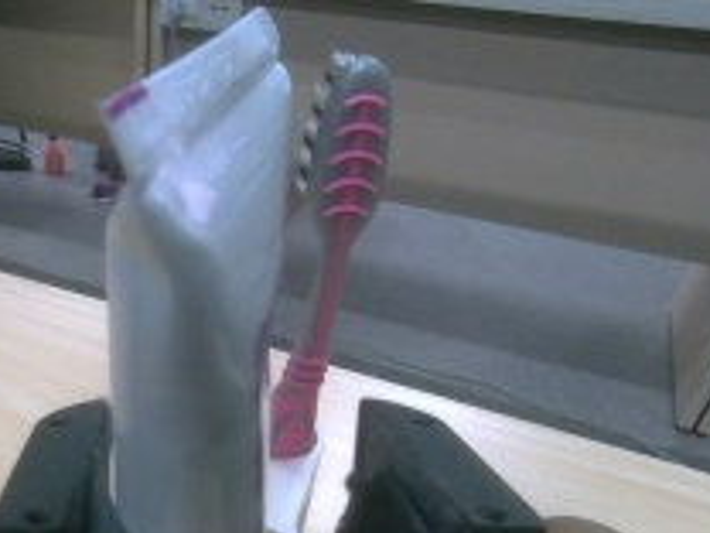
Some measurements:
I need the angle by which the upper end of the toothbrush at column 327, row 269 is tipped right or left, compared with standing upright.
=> right by 2°
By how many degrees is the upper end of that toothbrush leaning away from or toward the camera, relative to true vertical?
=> toward the camera by 5°
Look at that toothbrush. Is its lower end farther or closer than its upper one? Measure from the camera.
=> farther
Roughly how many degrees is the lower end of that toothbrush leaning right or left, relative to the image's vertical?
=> left by 11°
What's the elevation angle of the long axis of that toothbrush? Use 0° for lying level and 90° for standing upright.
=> 85°
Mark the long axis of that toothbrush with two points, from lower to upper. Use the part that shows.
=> column 288, row 461 and column 370, row 55
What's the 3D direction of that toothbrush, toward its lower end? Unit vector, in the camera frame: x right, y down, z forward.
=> [-0.18, 0.85, 0.50]
